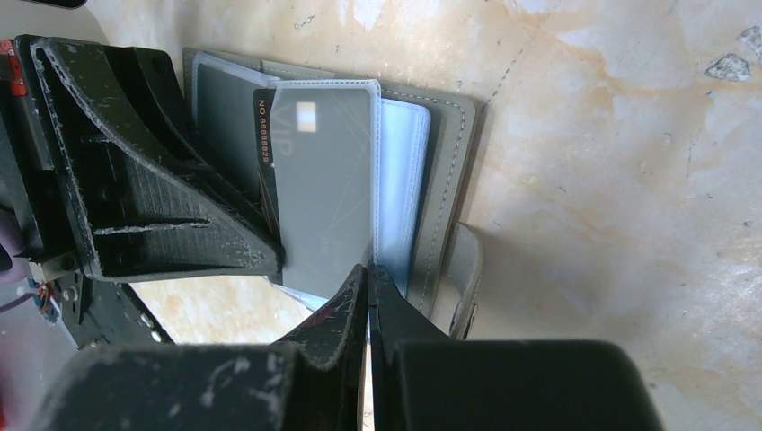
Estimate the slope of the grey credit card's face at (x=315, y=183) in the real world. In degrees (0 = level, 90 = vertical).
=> 5°.
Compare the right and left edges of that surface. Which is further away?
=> The left edge.
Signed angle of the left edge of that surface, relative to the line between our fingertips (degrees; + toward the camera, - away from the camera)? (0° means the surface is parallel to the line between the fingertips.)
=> -31
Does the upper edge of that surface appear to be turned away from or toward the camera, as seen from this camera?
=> Toward the camera.
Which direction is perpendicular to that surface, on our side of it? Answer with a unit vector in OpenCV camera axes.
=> x=-0.51, y=0.24, z=-0.83
